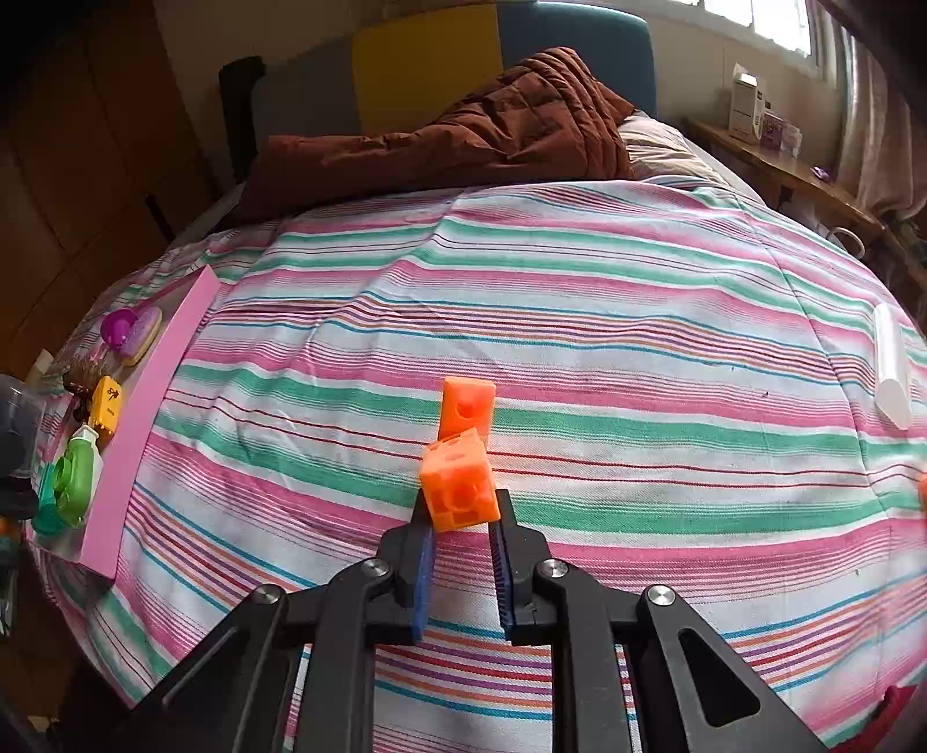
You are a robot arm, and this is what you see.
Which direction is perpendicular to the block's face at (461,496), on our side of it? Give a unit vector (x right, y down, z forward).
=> [-0.03, -0.09, -1.00]
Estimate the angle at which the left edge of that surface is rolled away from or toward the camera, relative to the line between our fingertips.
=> away by 2 degrees
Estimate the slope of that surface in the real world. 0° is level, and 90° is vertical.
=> 36 degrees
